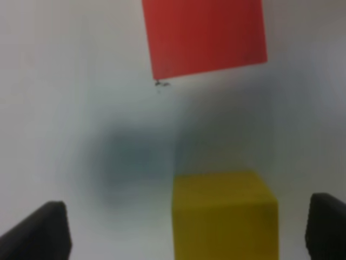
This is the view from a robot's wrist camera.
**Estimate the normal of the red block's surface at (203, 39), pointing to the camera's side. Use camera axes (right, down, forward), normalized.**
(-0.02, 0.16, -0.99)

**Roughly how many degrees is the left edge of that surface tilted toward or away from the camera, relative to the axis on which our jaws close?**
away from the camera by 3°

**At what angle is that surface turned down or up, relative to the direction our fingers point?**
up by 14°

